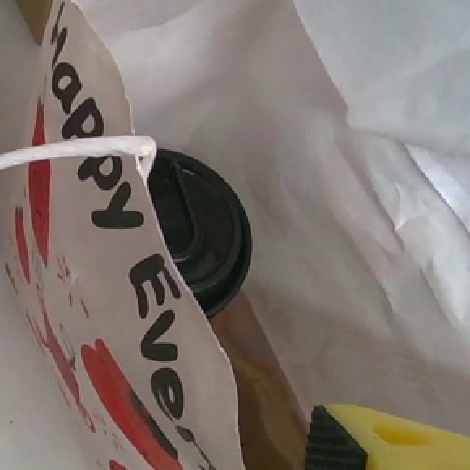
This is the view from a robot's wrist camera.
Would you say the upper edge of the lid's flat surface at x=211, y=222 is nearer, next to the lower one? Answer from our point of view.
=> No
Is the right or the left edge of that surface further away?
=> The right edge
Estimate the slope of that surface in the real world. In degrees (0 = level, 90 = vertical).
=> 5 degrees
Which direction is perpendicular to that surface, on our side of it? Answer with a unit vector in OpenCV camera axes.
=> [0.43, -0.39, -0.81]
